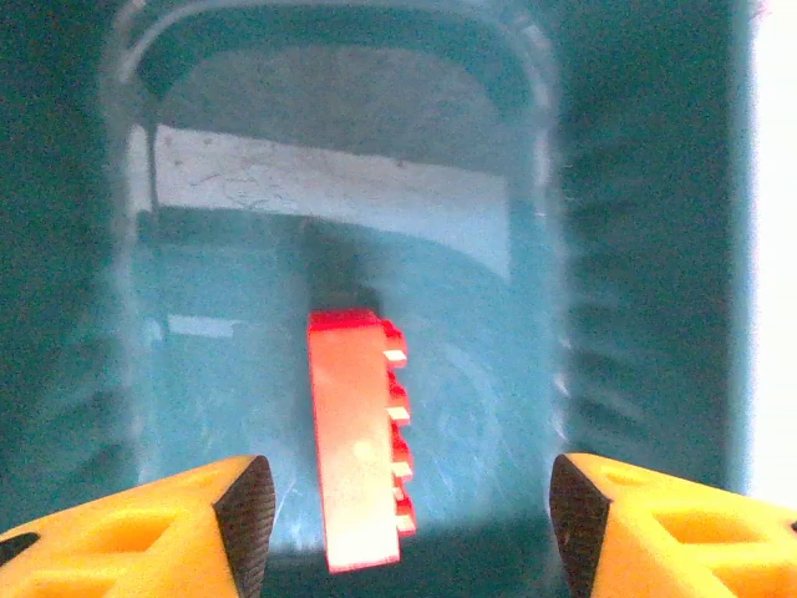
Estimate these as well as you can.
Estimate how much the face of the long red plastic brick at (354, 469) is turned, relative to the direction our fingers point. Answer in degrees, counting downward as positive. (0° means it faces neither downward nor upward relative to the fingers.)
-20
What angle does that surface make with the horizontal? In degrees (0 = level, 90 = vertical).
2 deg.
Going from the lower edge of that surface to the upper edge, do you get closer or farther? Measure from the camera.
Closer.
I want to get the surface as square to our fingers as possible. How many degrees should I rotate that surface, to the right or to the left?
Turn it left by 12 deg.
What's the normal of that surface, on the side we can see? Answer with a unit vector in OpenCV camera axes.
[0.18, 0.10, -0.98]
